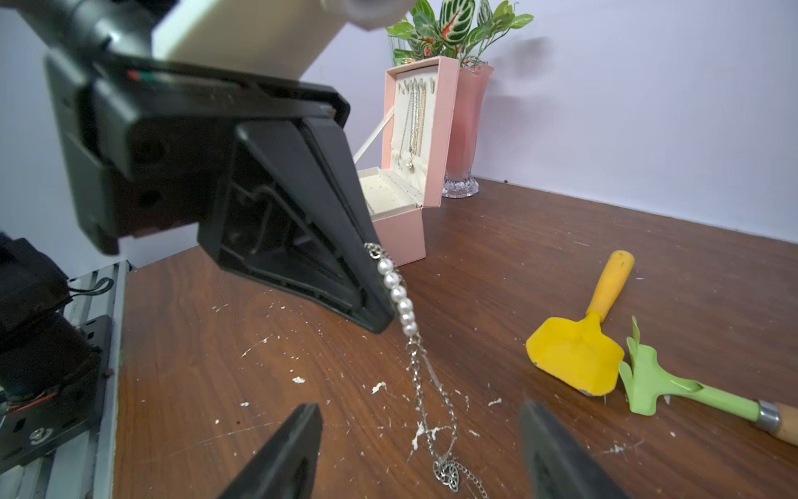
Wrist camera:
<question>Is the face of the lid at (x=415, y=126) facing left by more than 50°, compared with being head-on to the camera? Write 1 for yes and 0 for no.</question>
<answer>1</answer>
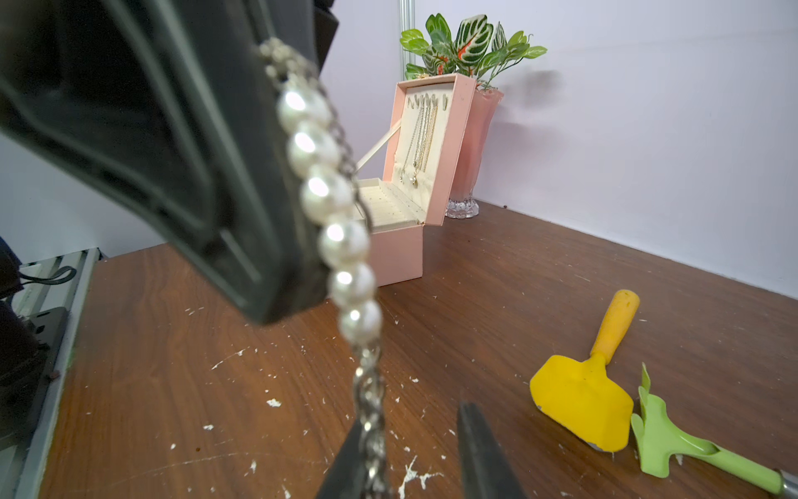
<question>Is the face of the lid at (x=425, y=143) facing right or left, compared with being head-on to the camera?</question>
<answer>left</answer>
